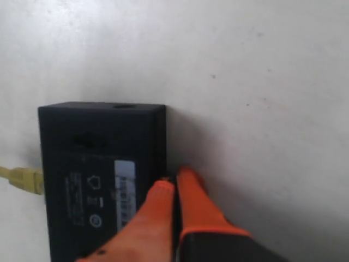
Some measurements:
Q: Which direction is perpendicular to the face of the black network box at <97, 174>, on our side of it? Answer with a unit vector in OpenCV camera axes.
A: [-0.33, 0.19, -0.92]
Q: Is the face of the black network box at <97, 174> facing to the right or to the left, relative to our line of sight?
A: left
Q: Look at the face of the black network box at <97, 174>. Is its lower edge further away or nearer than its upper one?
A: further away
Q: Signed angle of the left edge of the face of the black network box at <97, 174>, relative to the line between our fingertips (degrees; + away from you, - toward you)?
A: 20
